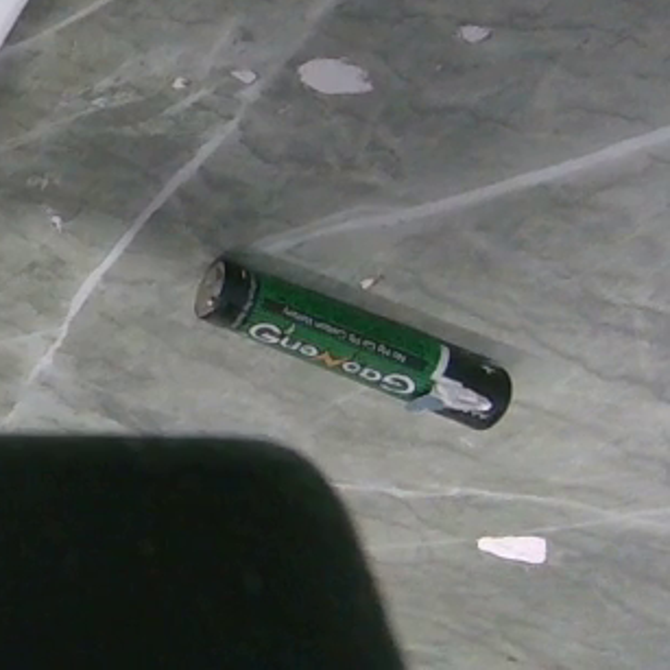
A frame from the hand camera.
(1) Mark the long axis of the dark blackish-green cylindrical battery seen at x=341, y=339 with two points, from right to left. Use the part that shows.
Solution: x=507, y=405 and x=200, y=283
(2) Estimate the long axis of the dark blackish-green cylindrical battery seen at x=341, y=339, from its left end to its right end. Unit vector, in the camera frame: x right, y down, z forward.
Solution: [0.85, 0.34, 0.40]
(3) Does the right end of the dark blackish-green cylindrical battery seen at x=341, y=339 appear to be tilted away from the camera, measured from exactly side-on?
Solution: Yep.
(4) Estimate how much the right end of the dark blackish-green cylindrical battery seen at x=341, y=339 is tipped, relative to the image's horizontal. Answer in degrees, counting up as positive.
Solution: -22
